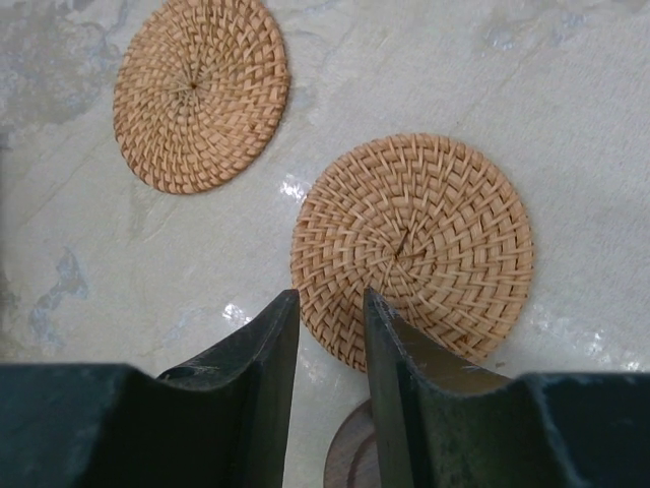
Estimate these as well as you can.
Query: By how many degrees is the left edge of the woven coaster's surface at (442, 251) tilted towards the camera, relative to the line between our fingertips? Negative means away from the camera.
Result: -20
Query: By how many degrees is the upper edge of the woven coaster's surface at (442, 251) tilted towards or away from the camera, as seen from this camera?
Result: Away by 3°
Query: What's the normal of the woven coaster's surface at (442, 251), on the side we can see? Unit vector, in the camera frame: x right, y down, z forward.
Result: [-0.36, -0.06, -0.93]
